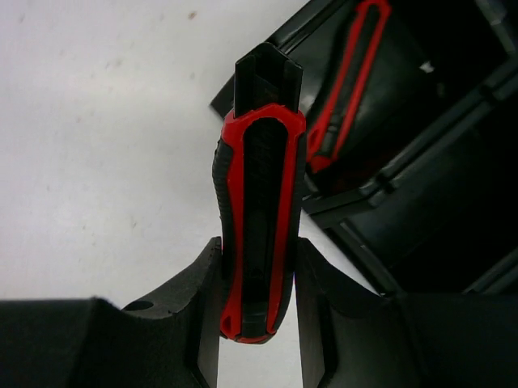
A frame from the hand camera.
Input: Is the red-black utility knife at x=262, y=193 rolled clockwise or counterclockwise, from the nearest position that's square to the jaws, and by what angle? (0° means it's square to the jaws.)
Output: 2 deg clockwise
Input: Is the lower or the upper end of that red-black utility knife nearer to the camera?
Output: the upper end
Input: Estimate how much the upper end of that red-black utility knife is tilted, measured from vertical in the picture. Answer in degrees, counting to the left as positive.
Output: -2
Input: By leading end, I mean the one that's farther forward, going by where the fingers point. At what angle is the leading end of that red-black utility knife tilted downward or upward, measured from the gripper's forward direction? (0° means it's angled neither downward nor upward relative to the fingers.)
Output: 71 deg upward
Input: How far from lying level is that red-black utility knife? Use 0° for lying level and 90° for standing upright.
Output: 17 deg
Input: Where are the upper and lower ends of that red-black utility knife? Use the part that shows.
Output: x=268, y=43 and x=257, y=343
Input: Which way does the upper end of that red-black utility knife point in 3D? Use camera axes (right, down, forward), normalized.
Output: [0.03, -0.88, -0.47]
